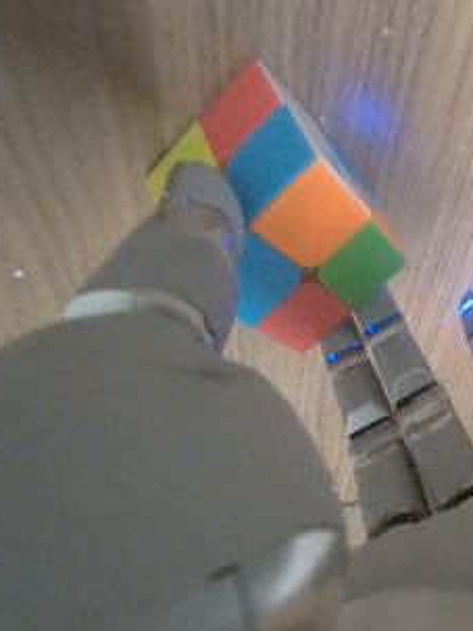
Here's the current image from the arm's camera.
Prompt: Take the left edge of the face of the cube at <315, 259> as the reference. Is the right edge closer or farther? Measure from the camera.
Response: Farther.

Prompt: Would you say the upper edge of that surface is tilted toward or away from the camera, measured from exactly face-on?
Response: Toward.

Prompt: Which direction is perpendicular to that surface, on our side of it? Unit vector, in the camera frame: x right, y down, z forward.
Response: (0.16, 0.67, -0.72)

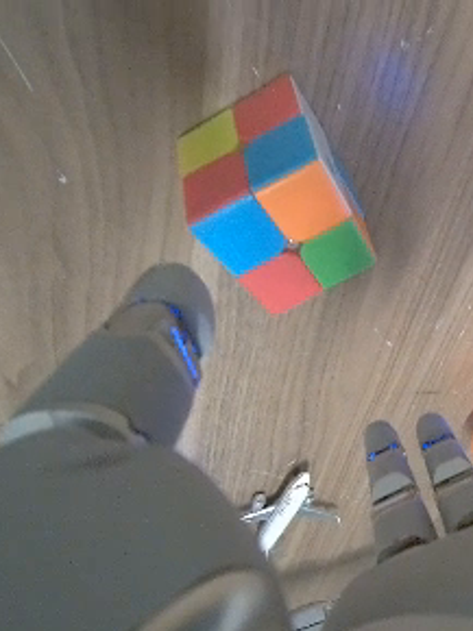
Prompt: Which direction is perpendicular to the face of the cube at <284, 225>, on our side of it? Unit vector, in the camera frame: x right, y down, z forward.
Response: (0.09, 0.71, -0.69)

